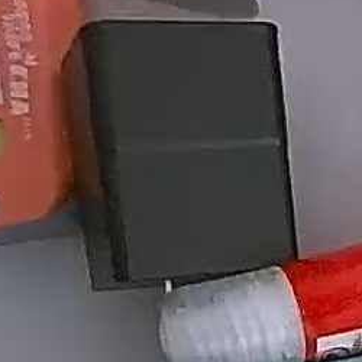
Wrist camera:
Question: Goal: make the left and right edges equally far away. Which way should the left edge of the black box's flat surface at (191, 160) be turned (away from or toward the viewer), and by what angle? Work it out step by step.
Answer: Normal (right, down, forward): [0.31, -0.11, -0.95]
Result: Turn it 19 degrees away from the viewer.

